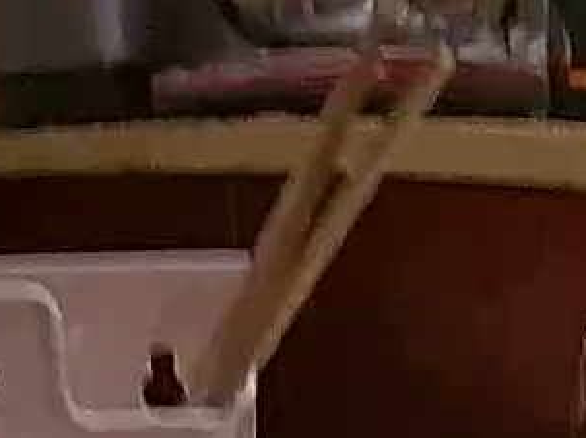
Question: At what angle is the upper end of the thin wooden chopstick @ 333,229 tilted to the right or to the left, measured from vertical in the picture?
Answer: 32° right

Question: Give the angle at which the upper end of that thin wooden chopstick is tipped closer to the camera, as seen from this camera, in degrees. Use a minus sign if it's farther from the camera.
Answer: 27

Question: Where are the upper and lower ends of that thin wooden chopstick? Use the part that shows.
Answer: 449,47 and 219,414

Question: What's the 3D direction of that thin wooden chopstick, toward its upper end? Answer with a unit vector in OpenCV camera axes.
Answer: (0.45, -0.77, -0.44)

